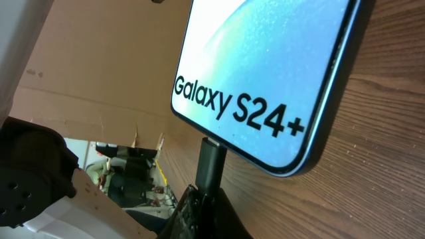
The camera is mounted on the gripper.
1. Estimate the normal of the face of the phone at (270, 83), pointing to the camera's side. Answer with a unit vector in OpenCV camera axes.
(-0.73, -0.12, -0.67)
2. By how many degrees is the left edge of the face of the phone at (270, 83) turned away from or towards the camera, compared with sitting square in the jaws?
Away by 47 degrees
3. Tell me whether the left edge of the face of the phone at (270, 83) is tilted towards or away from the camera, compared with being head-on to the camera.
Away
